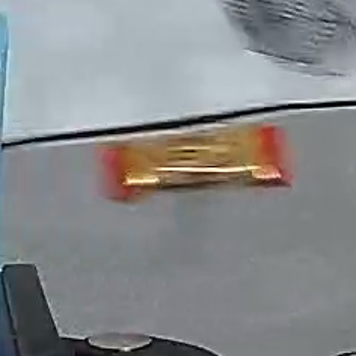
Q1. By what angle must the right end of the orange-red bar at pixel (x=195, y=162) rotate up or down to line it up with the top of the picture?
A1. turn it down by 6 deg

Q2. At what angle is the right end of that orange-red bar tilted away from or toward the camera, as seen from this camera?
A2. away from the camera by 6 deg

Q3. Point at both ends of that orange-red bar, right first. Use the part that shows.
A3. (x=290, y=152) and (x=99, y=171)

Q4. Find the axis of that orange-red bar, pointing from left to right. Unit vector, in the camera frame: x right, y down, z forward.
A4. (0.99, -0.09, 0.09)

